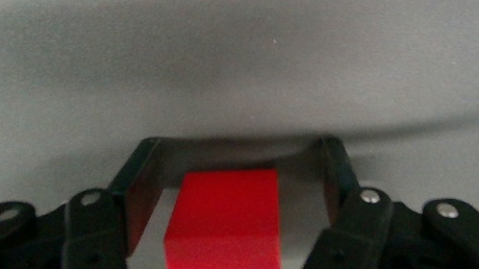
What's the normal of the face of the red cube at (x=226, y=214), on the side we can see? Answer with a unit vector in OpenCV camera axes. x=-0.05, y=-0.88, z=-0.46
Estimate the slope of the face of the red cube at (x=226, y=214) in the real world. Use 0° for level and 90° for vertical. 89 degrees
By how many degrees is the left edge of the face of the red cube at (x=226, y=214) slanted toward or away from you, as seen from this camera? 6 degrees away
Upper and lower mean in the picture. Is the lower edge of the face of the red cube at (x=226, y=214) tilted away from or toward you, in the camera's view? Toward
